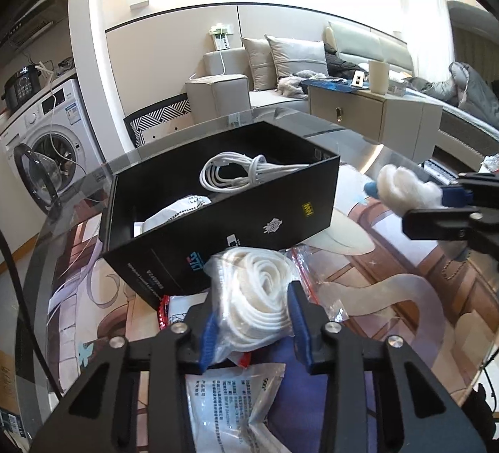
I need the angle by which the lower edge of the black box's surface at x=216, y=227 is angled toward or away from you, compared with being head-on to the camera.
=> 37° away
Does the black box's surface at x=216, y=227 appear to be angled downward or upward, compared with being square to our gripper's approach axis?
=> Down
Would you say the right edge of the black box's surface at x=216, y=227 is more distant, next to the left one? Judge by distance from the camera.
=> Yes
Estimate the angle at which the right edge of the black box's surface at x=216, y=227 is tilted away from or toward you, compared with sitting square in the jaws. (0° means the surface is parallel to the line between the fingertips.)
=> 28° away
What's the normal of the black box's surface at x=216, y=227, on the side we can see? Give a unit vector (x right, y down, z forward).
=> [0.45, 0.57, -0.69]
